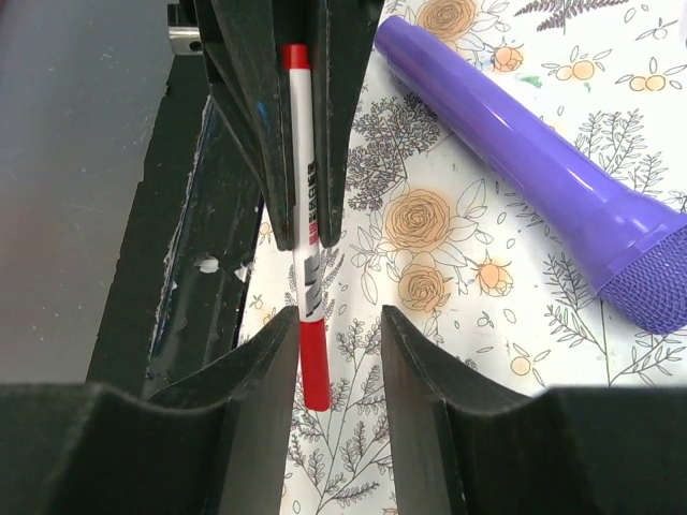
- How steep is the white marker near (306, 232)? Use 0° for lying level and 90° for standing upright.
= 31°
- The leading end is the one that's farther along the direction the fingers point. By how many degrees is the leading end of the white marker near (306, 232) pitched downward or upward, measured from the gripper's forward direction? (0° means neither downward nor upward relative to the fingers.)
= upward by 56°
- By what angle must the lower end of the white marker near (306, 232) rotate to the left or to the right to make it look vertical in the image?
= turn it to the left by 2°
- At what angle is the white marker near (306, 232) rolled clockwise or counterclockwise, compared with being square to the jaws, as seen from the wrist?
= counterclockwise by 1°
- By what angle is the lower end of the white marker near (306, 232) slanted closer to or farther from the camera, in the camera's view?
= farther from the camera by 14°
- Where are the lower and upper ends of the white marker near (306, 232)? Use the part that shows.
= (315, 411) and (299, 44)
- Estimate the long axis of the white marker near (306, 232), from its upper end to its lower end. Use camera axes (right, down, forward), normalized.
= [0.02, 0.96, 0.27]
